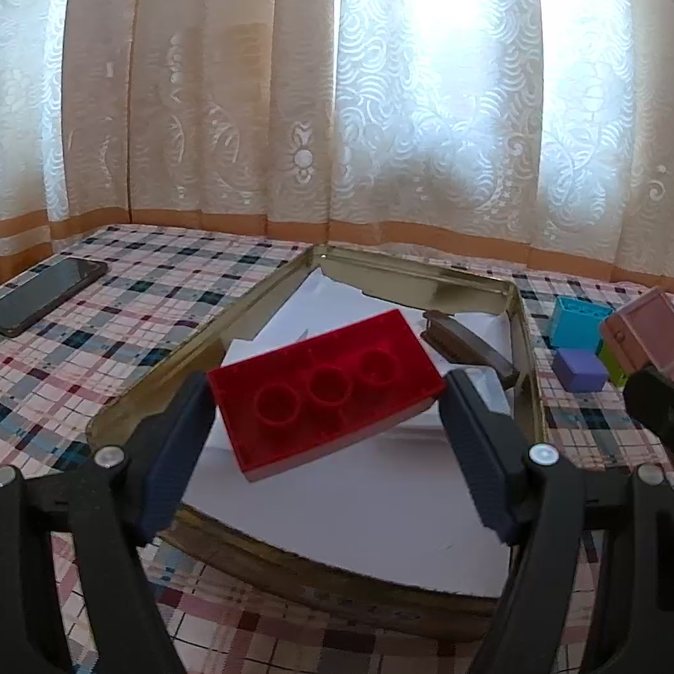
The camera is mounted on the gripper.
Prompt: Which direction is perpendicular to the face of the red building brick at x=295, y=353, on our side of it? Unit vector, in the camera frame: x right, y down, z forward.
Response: [0.15, -0.41, -0.90]

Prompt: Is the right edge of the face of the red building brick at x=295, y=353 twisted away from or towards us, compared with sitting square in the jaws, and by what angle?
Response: 6 degrees away

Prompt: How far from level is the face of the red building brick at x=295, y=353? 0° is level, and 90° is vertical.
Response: 33 degrees

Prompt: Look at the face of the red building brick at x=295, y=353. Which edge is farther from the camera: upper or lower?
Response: Upper

